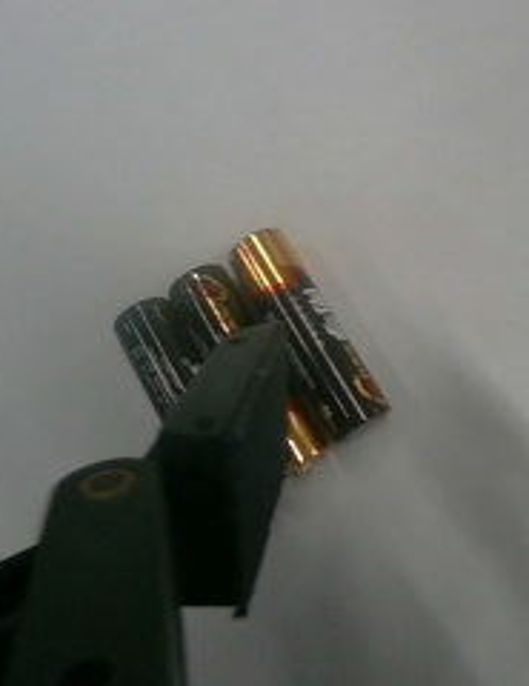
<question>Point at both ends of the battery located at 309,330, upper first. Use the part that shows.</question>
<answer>251,234 and 365,423</answer>
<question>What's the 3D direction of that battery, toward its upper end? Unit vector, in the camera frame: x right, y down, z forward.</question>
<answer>[-0.49, -0.84, 0.23]</answer>
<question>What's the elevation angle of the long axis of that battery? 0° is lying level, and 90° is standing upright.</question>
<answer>4°.</answer>
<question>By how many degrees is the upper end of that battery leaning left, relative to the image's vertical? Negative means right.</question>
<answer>31</answer>
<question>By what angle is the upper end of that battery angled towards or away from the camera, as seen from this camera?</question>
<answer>Away by 13°.</answer>
